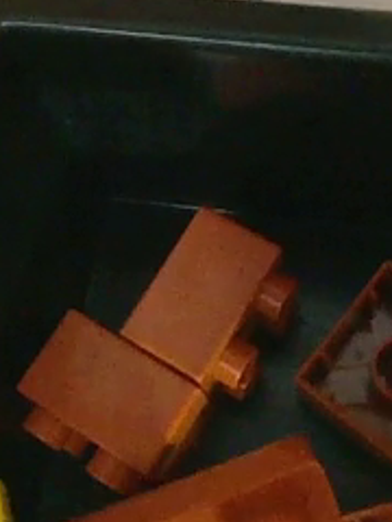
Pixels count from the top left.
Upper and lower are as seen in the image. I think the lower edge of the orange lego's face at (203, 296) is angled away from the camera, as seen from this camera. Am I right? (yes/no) no
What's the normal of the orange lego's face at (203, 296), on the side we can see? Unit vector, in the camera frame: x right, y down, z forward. (-0.10, -0.28, -0.95)
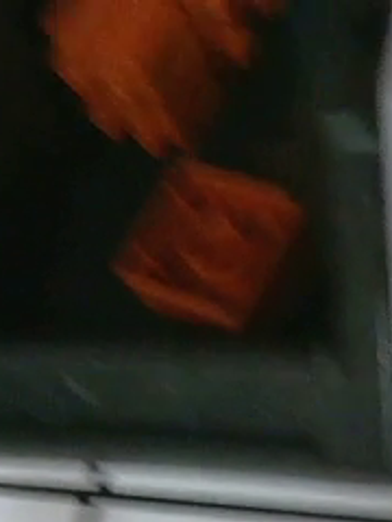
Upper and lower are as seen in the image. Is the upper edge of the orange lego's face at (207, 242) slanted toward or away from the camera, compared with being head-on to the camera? away from the camera
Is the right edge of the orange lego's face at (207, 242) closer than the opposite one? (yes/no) yes
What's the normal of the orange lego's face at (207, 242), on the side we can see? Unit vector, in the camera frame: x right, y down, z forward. (-0.41, -0.45, -0.80)
